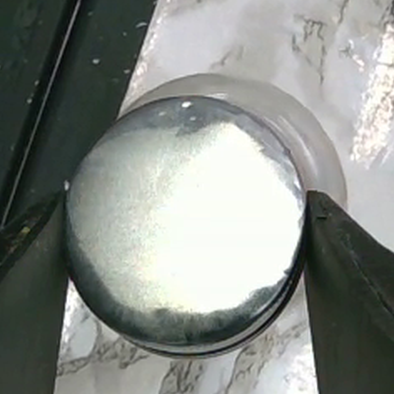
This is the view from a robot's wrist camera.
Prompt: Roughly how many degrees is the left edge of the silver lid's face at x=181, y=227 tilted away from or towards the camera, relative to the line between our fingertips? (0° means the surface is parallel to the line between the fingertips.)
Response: 3 deg away from the camera

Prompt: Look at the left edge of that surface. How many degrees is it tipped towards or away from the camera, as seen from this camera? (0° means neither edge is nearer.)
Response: 6 deg away from the camera

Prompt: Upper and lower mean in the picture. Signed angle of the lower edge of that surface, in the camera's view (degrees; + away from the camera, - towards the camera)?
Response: -8

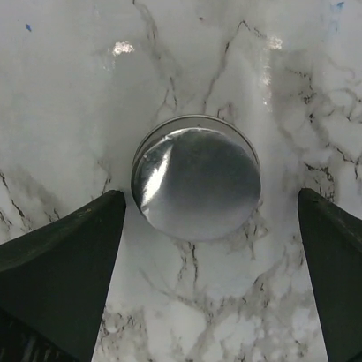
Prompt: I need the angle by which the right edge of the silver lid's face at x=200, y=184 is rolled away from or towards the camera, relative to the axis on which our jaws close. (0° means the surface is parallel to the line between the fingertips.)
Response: 3 deg away from the camera

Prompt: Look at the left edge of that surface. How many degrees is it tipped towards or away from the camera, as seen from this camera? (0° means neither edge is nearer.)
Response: 1 deg away from the camera

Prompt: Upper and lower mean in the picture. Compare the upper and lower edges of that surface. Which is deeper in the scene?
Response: the lower edge

